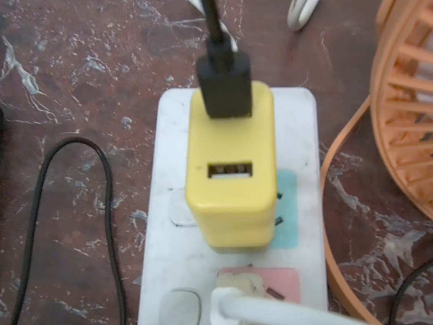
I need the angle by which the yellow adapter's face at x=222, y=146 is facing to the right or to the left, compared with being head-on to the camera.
Left by 7°
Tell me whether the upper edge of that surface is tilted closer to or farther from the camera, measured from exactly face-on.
Farther
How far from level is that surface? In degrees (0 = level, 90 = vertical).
2°
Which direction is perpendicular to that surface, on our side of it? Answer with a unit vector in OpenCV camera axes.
x=-0.13, y=-0.48, z=-0.87
